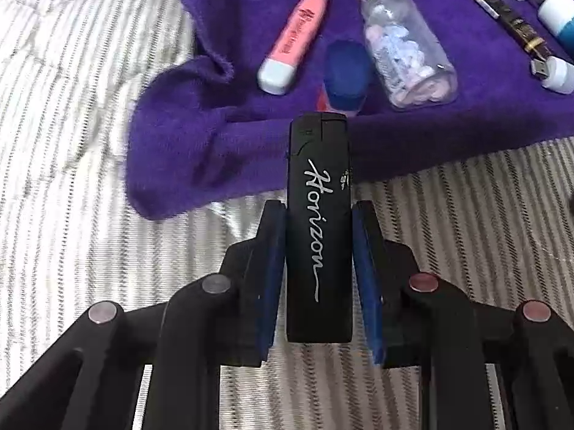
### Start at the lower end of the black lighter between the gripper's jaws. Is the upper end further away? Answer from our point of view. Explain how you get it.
Ends: upper 316,112; lower 321,344
Axis, lower to upper (right, down, forward): [0.01, -0.98, 0.21]
Result: yes

